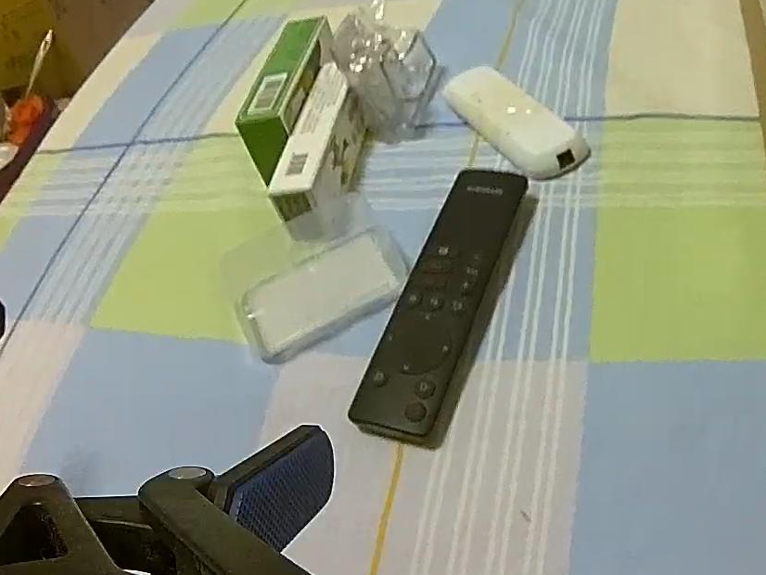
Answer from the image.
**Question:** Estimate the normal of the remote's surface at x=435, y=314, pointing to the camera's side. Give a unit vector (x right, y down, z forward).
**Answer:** (-0.28, -0.61, -0.75)

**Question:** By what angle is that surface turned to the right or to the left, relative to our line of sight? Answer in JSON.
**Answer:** {"direction": "left", "degrees": 16}

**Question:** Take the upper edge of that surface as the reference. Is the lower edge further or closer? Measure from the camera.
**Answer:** closer

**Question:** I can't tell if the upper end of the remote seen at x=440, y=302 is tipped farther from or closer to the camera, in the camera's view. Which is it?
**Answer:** farther

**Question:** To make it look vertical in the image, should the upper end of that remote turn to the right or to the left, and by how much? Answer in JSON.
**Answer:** {"turn": "left", "degrees": 22}

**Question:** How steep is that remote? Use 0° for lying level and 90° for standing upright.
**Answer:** 1°

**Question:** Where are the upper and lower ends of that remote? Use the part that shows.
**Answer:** x=496, y=165 and x=386, y=439

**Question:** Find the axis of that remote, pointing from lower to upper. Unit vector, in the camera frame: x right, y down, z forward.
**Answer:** (0.37, -0.78, 0.50)

